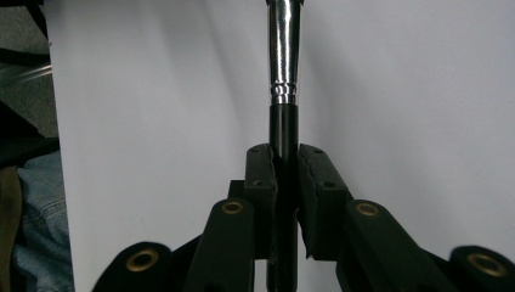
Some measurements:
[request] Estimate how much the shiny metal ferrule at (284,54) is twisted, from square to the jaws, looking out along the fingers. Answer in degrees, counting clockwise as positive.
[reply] 0
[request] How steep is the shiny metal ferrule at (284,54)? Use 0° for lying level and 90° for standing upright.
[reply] 20 deg
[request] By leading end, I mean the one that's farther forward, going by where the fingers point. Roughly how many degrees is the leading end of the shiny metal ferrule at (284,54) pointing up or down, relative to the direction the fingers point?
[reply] up by 71 deg
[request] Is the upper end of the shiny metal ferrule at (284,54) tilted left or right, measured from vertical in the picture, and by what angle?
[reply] 0 deg
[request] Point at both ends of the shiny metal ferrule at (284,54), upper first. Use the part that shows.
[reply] (284,0) and (284,104)
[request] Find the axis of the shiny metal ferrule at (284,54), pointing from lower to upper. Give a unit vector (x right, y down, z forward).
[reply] x=0.01, y=-1.00, z=0.01
